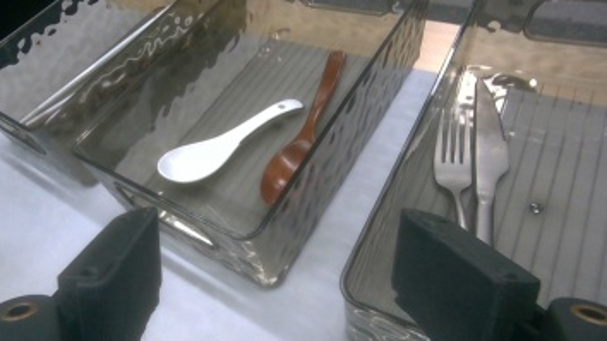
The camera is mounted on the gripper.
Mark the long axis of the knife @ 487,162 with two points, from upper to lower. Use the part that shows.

488,78 and 486,243

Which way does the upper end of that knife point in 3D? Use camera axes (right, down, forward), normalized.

(0.23, -0.78, 0.57)

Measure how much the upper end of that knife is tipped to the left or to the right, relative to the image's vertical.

right by 1°

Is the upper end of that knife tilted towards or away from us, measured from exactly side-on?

away

